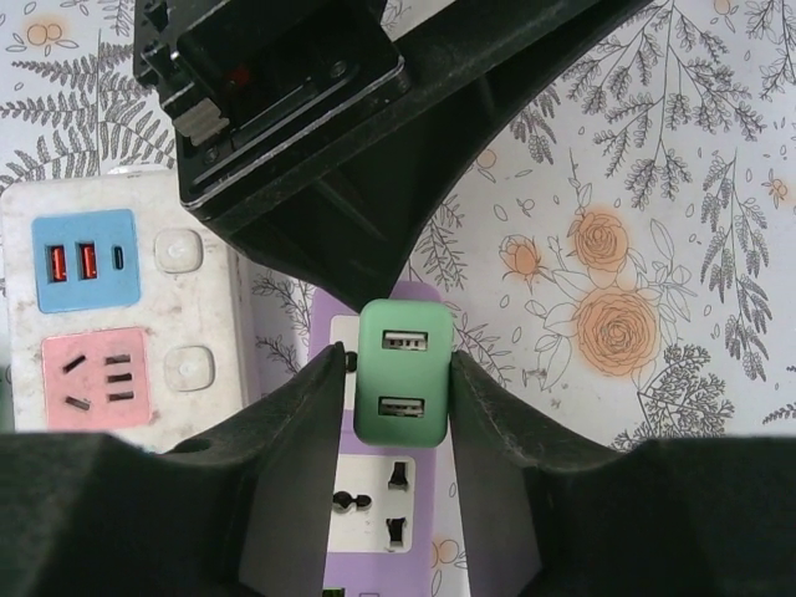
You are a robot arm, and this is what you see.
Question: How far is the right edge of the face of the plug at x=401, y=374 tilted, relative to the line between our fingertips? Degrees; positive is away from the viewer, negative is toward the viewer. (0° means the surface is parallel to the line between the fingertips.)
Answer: -2

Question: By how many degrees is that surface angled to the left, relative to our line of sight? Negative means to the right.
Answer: 2

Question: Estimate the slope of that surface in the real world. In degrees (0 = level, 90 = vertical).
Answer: 9°

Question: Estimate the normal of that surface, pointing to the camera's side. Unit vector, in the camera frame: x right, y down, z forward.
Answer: x=-0.04, y=-0.04, z=-1.00

